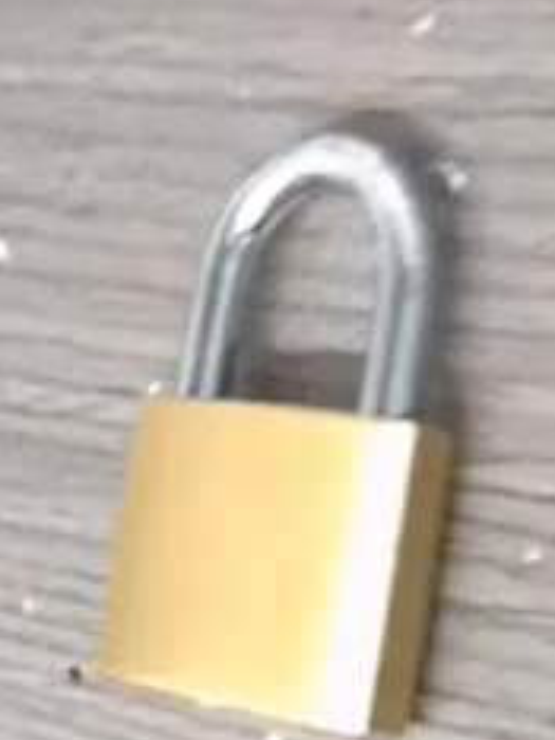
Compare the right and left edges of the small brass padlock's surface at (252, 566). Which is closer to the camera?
Right.

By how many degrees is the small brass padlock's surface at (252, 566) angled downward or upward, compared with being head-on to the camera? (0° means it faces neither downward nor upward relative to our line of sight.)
9° up.

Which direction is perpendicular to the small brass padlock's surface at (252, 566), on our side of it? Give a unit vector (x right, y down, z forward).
[-0.64, -0.19, -0.74]

